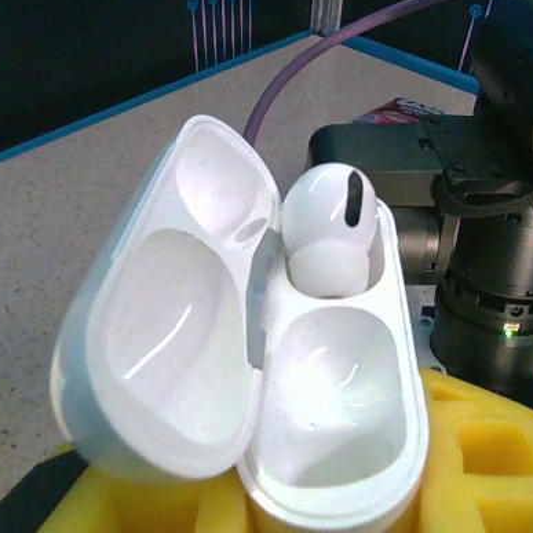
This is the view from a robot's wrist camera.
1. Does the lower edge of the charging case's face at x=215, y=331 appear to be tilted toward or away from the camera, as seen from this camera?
toward
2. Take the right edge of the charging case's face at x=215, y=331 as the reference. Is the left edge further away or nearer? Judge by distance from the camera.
nearer
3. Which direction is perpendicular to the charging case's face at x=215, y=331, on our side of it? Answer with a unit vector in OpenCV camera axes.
[0.67, -0.52, -0.53]
